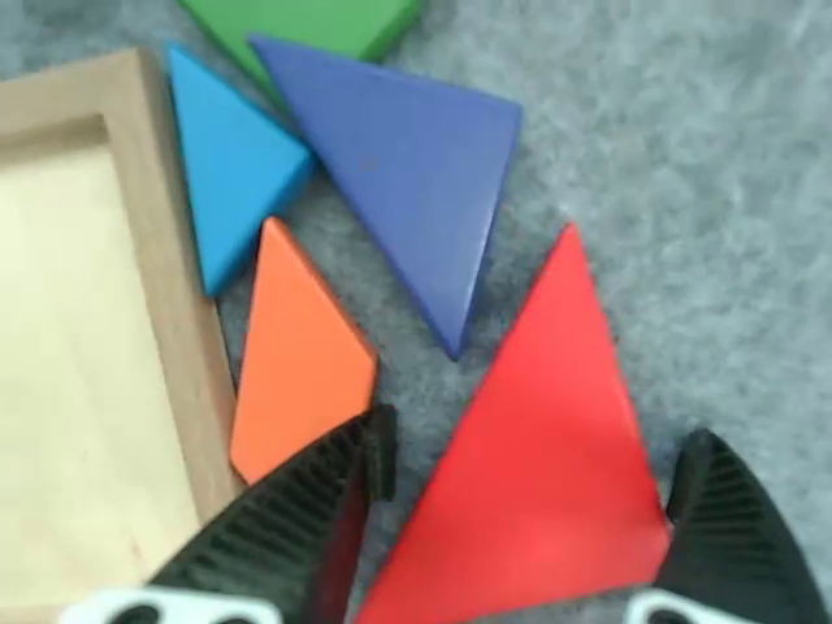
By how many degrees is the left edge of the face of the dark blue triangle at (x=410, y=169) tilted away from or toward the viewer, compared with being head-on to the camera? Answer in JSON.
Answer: {"direction": "toward", "degrees": 3}
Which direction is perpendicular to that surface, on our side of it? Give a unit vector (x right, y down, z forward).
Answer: [0.06, 0.22, -0.97]
